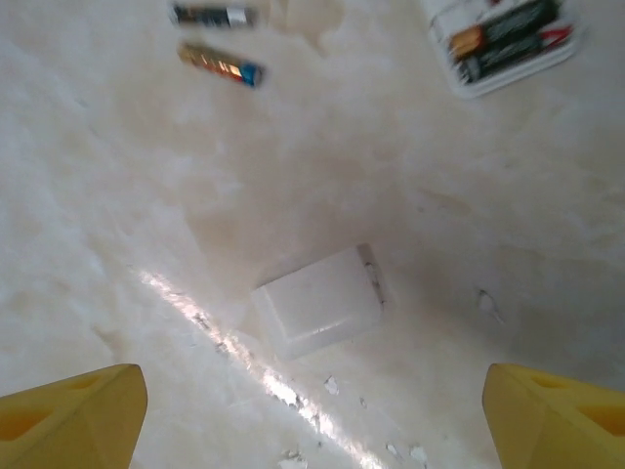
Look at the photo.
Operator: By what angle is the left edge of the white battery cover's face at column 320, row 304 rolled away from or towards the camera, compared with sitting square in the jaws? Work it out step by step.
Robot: Normal (right, down, forward): (-0.18, -0.06, -0.98)
Line between the fingertips: (1.00, 0.00, 0.00)
Result: 11 degrees away from the camera
